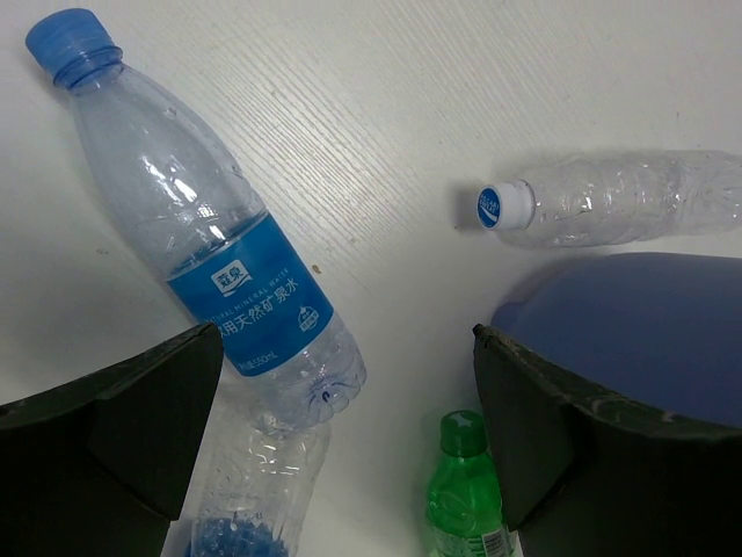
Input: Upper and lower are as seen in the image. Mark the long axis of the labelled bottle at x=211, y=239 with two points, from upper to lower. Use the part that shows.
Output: x=50, y=16 and x=338, y=412
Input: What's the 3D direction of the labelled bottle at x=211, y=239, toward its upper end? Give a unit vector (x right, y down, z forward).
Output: [-0.54, -0.82, -0.21]
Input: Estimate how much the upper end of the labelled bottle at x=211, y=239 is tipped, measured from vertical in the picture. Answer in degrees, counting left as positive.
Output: 36
